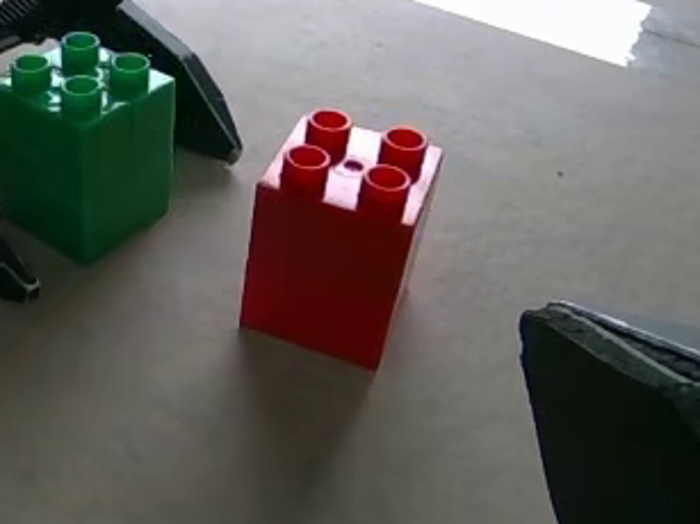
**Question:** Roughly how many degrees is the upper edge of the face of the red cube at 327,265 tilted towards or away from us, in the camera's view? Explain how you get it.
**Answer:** Normal (right, down, forward): [-0.25, 0.52, -0.82]
Result: Towards us by 33°

